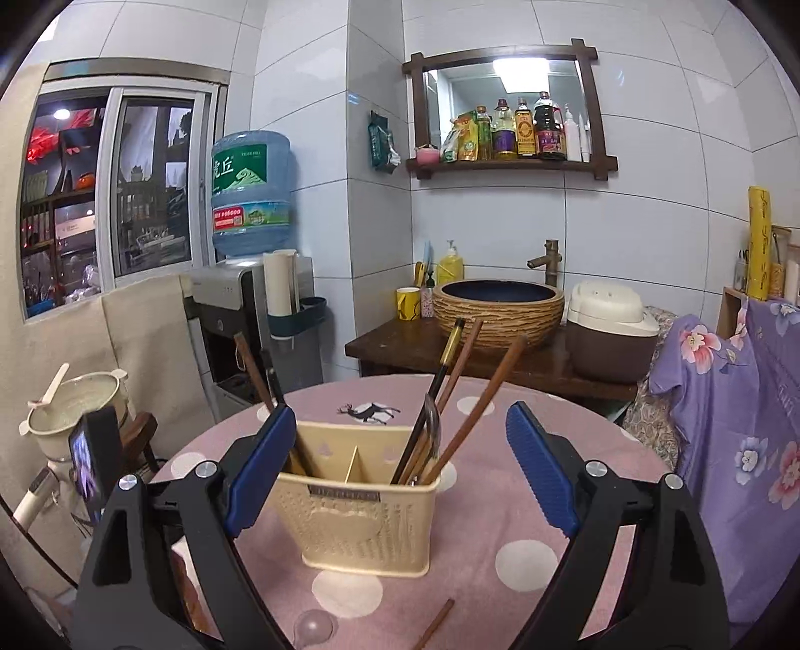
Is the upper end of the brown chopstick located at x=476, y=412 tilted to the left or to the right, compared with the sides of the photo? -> Right
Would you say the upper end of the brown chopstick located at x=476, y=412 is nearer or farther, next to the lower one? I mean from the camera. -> Nearer
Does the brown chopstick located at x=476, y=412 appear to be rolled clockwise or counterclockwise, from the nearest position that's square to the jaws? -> CW
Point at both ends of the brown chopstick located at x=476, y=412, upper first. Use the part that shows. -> x=524, y=335 and x=423, y=485
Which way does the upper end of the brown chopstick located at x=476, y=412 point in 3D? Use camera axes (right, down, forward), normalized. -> x=0.41, y=-0.86, z=-0.29
